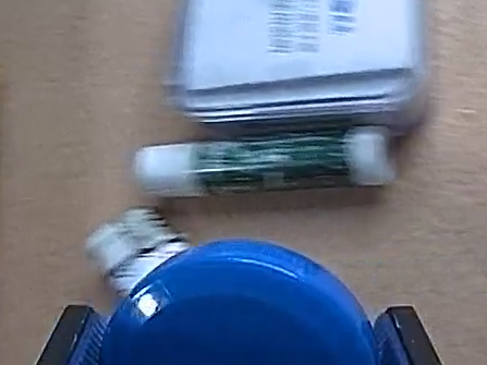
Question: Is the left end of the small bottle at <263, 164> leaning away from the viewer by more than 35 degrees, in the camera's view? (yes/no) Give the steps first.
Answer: Ends: left <133, 174>; right <393, 155>
Axis, right to left (right, down, forward): [-0.92, 0.06, 0.39]
Result: no

